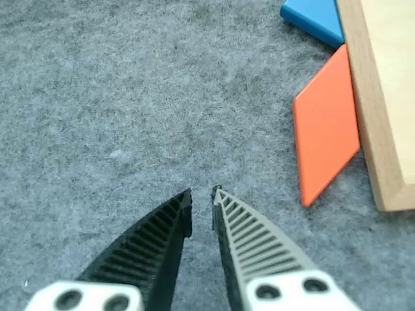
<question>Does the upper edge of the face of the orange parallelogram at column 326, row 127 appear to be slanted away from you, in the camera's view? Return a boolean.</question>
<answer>True</answer>
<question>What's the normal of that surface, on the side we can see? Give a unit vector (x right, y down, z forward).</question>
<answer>x=-0.15, y=-0.15, z=-0.98</answer>
